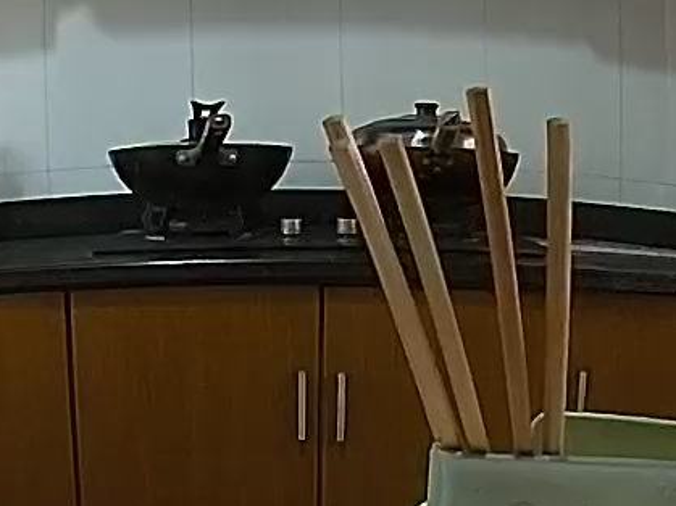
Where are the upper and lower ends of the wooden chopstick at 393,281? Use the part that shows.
330,116 and 450,448
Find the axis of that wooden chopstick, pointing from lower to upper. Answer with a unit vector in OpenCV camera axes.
(-0.32, -0.84, -0.43)
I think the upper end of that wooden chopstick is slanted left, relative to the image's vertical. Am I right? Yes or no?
Yes.
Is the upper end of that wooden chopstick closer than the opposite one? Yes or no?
Yes.
